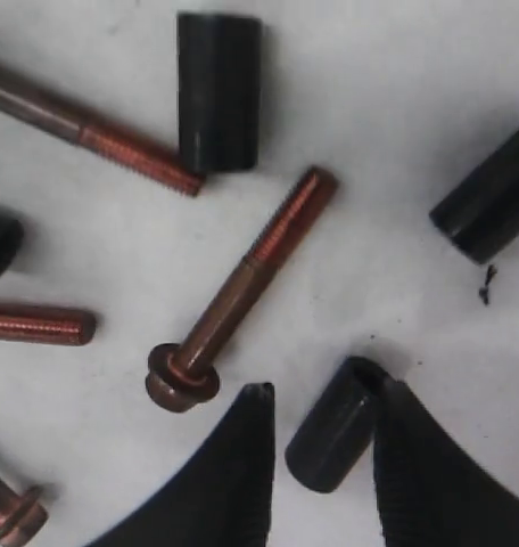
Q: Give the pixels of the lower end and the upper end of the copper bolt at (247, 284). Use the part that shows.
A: (160, 405) and (327, 171)
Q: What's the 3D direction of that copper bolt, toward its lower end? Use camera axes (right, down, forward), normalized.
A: [-0.54, 0.75, 0.39]
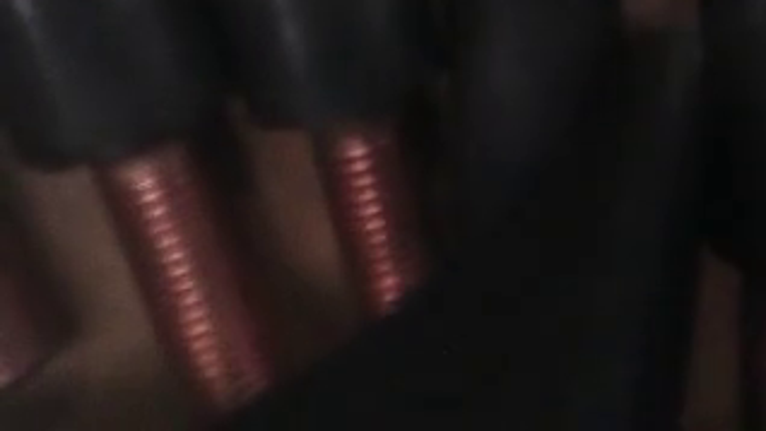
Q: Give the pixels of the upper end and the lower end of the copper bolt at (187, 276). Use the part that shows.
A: (140, 150) and (235, 407)
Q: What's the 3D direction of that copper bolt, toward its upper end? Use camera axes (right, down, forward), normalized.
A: [-0.33, -0.87, -0.37]
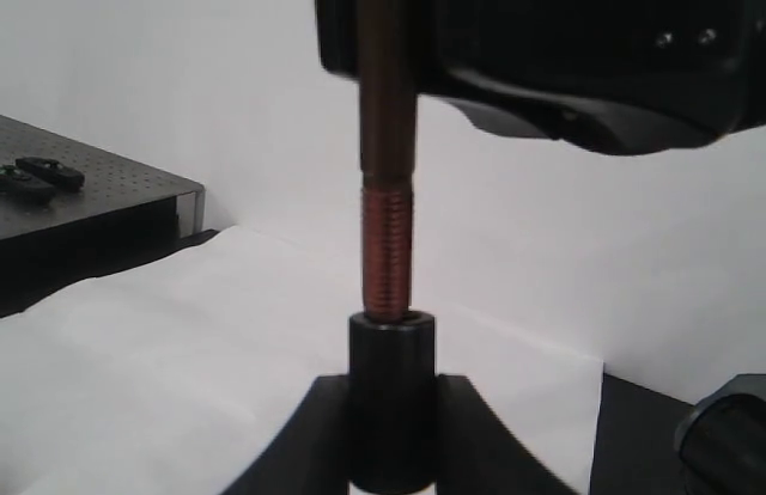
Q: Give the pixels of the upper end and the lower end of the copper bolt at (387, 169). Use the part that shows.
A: (384, 0) and (390, 323)
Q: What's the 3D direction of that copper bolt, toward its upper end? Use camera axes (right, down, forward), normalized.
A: [-0.02, -0.96, -0.27]
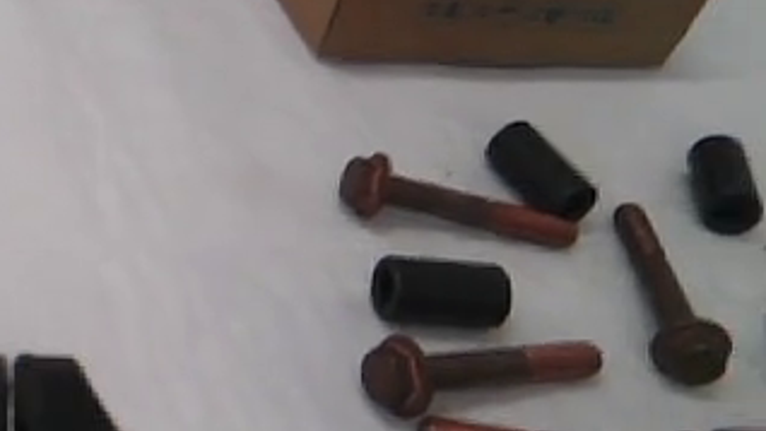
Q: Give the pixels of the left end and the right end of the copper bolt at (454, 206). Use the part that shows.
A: (341, 178) and (576, 236)
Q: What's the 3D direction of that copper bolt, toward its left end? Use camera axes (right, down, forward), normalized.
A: [-0.89, -0.22, -0.41]
